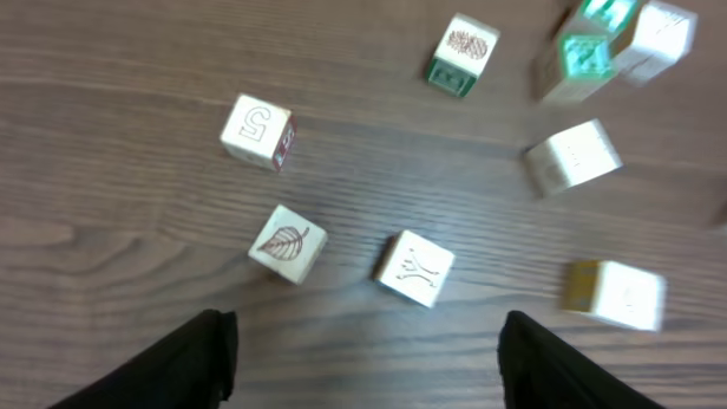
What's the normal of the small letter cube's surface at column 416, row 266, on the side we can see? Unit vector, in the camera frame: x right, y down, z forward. [0.10, -0.18, -0.98]
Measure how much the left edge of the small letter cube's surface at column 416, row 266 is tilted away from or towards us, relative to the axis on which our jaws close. Towards by 5°.
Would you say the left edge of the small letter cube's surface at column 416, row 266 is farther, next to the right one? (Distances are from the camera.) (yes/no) No.
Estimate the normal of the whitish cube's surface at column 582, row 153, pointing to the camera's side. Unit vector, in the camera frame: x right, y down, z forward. [0.05, -0.23, -0.97]
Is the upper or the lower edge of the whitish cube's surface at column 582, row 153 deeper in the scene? Upper.
